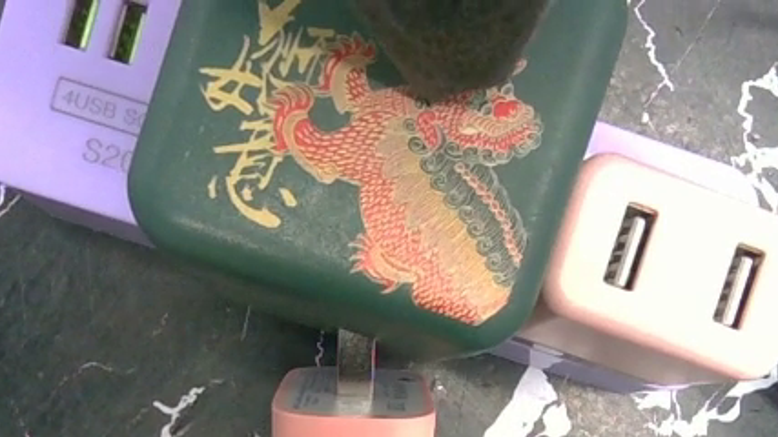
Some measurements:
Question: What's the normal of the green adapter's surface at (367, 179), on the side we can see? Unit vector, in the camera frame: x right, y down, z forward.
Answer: (0.05, -0.23, -0.97)

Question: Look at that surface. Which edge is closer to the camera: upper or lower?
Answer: The lower edge

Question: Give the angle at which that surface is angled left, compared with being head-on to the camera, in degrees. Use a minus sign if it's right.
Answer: -1

